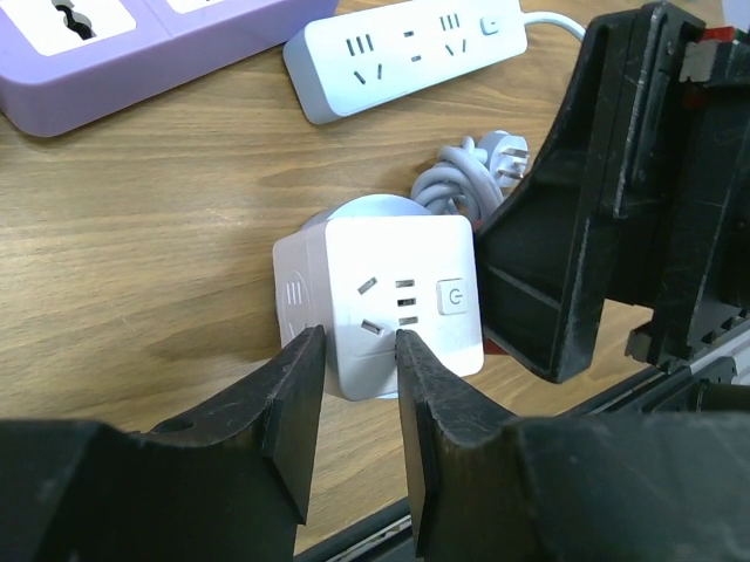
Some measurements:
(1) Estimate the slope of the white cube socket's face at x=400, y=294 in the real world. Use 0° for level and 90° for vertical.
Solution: 7 degrees
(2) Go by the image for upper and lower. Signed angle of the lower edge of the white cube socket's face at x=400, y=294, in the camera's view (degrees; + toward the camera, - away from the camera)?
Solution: 1
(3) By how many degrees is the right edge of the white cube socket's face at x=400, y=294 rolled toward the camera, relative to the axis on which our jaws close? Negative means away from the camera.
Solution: -28
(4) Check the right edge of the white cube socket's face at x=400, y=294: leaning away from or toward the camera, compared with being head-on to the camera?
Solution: away
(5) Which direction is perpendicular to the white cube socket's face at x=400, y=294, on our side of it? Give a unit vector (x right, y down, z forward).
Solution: (0.46, -0.04, -0.89)
